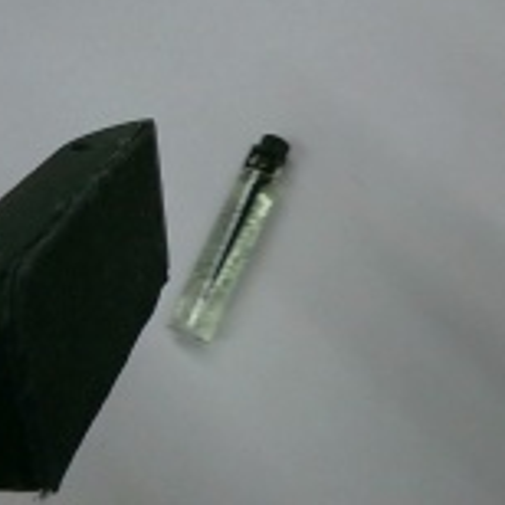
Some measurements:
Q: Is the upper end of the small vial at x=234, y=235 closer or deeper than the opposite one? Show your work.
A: Ends: upper x=279, y=138; lower x=187, y=338
Axis, lower to upper (right, down, forward): [0.39, -0.90, 0.20]
Result: Deeper.
